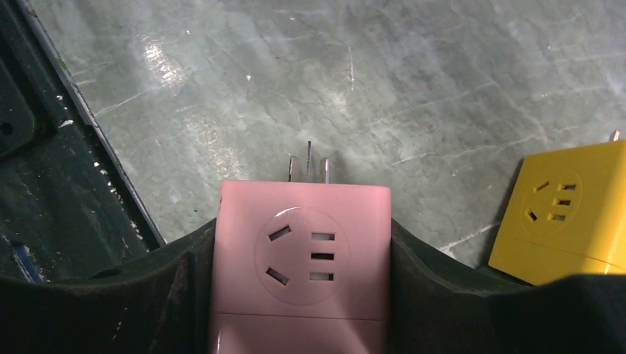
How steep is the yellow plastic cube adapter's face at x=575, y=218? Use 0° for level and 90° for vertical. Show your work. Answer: Normal (right, down, forward): x=-0.93, y=-0.37, z=0.02
Up: x=-0.04, y=0.10, z=-0.99
Result: 89°.
